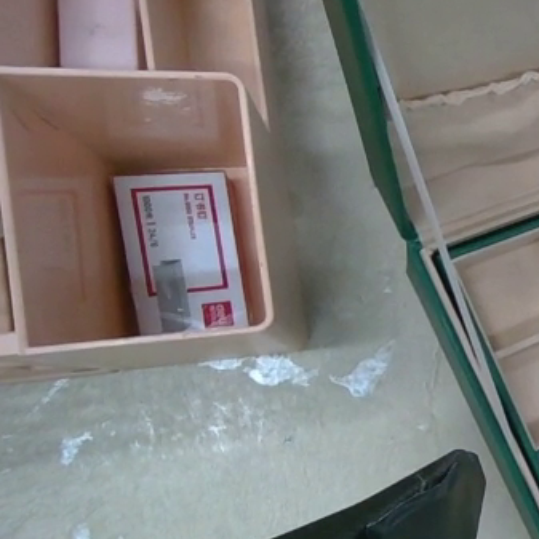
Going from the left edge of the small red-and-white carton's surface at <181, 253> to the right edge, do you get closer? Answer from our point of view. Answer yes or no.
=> yes
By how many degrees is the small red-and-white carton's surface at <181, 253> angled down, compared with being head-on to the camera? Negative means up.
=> -12
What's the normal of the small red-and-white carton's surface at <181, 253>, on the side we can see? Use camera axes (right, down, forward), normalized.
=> (-0.13, -0.19, -0.97)
